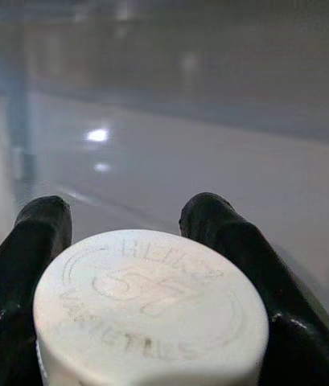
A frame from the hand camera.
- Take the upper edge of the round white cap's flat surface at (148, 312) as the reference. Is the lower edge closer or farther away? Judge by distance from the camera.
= closer
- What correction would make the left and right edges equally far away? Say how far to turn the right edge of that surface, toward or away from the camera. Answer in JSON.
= {"turn": "toward", "degrees": 8}
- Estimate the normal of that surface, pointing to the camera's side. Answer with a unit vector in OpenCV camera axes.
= (0.14, -0.74, -0.66)
